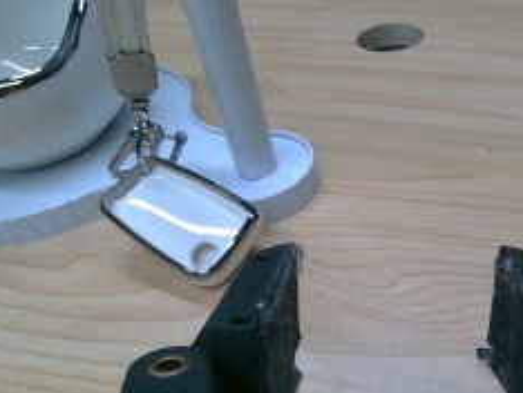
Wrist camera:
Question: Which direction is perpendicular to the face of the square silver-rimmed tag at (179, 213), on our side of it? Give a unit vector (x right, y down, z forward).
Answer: (-0.31, -0.43, -0.85)

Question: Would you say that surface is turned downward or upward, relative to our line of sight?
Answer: up

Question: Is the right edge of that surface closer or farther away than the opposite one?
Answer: closer

